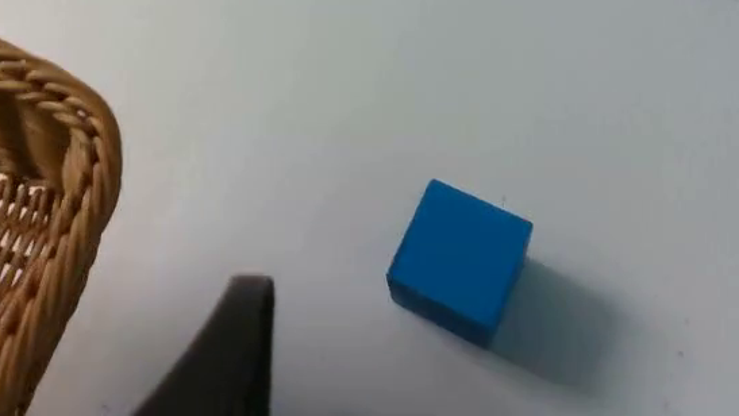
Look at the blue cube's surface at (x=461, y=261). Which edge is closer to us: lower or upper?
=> Lower
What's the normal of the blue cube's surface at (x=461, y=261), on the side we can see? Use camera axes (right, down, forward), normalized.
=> [-0.07, -0.35, -0.93]
